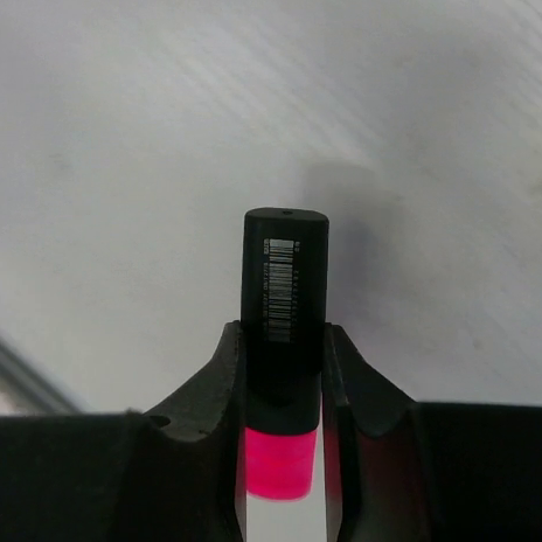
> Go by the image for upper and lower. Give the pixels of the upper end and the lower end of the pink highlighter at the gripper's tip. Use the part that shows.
(284, 208) and (280, 500)
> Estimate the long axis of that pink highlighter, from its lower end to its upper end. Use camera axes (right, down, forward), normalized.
[0.00, -0.95, -0.31]
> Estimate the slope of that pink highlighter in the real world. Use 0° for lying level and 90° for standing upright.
6 deg.
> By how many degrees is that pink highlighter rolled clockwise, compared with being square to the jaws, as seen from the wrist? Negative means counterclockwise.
2
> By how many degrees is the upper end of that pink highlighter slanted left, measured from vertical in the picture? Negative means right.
-1
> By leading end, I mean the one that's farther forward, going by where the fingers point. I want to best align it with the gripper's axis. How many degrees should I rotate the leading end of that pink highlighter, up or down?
Turn it 59 deg down.
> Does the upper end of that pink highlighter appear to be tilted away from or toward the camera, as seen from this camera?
Toward.
